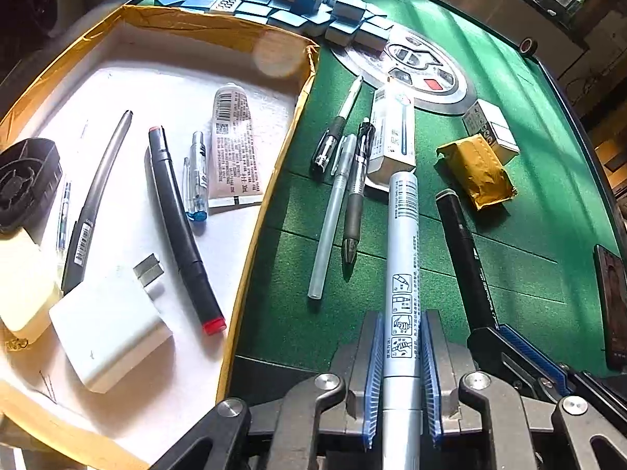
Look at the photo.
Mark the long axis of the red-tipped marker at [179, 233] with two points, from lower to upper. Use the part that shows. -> [219, 334] and [154, 126]
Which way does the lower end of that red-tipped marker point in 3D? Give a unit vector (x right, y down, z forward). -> x=0.46, y=0.82, z=-0.33
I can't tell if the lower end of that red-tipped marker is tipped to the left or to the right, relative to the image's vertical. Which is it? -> Right.
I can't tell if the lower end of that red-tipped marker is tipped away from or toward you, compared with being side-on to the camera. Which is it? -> Toward.
